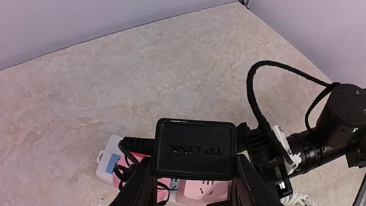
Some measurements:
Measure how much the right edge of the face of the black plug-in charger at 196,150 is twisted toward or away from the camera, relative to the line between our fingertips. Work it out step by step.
Normal (right, down, forward): x=-0.02, y=-0.24, z=-0.97
Line between the fingertips: x=1.00, y=-0.02, z=-0.04
Result: away by 1°
